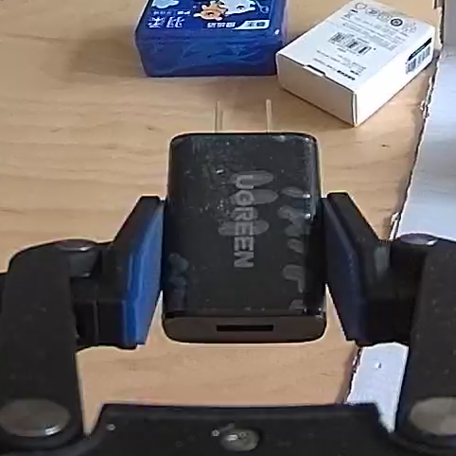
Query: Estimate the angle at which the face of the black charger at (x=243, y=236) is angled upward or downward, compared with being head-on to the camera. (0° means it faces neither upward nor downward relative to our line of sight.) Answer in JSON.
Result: {"direction": "up", "degrees": 25}
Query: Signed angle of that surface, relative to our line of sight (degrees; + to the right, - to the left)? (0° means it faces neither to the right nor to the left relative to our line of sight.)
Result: -3
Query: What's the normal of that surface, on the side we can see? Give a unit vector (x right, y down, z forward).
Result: x=-0.07, y=-0.43, z=-0.90
